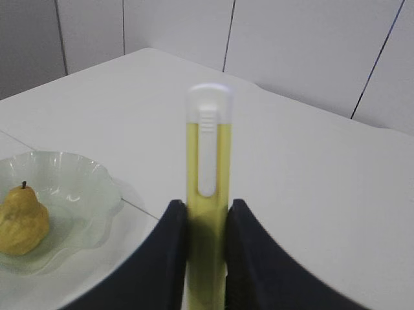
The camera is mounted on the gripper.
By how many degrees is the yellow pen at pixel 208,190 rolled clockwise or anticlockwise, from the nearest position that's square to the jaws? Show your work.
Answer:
Ends: upper 209,83; lower 206,309
Axis, lower to upper (right, down, forward): x=0.01, y=-0.99, z=-0.17
Fingers: x=-0.02, y=-0.45, z=0.89
Result: 1° clockwise
